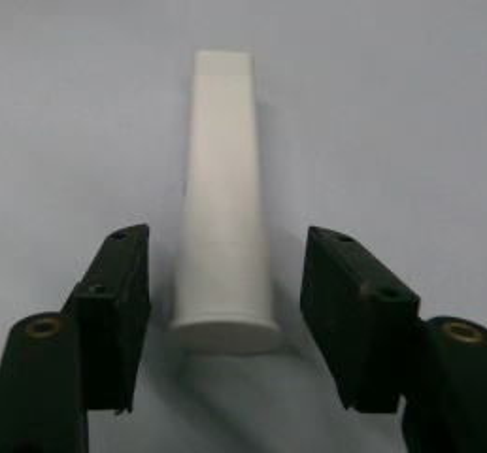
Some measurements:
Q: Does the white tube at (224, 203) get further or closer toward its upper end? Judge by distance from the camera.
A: Further
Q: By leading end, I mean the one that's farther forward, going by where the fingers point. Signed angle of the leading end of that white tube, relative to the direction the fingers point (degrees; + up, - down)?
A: 41
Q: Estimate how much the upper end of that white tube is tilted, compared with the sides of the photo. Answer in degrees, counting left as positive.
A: -1
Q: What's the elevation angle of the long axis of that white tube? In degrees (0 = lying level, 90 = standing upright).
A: 3 deg
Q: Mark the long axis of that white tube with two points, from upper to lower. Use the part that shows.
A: (226, 50) and (221, 351)
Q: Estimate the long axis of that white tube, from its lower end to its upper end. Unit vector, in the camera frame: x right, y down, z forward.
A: (-0.01, -0.86, 0.52)
